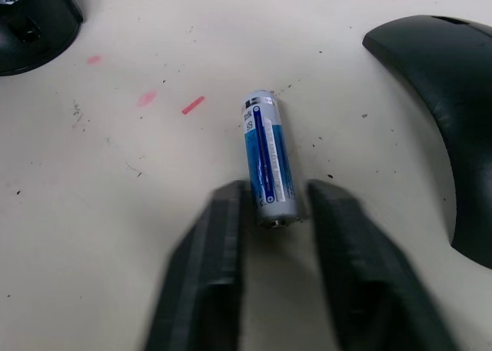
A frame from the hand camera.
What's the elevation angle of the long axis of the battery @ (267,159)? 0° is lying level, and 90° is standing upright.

1 degree

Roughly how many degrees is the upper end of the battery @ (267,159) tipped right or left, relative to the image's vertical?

7 degrees left

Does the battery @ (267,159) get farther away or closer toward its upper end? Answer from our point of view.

farther away

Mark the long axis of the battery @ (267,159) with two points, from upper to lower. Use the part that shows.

(259,90) and (276,228)

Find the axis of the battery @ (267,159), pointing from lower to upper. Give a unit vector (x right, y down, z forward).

(-0.08, -0.90, 0.43)

